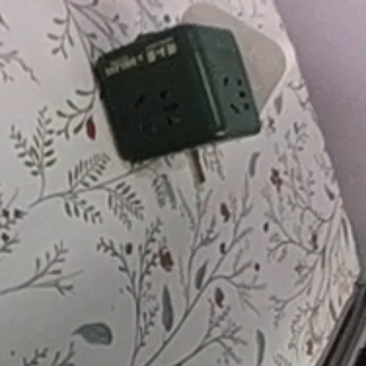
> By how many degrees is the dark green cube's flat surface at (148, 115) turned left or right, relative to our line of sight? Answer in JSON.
{"direction": "left", "degrees": 27}
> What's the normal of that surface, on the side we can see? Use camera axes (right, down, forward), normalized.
x=-0.41, y=0.20, z=-0.89
